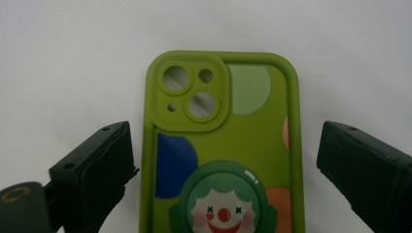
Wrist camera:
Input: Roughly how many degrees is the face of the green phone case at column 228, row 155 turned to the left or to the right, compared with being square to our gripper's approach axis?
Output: 1 deg right
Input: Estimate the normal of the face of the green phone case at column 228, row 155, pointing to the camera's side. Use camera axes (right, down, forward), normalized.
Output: [0.03, -0.09, -1.00]
